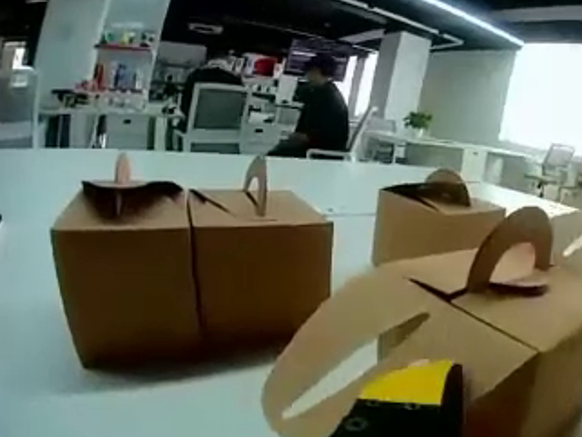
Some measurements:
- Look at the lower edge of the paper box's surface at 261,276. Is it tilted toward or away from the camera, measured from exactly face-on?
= away from the camera
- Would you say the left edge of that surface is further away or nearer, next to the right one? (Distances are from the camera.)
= nearer
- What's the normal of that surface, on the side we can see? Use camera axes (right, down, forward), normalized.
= [0.33, 0.27, -0.91]
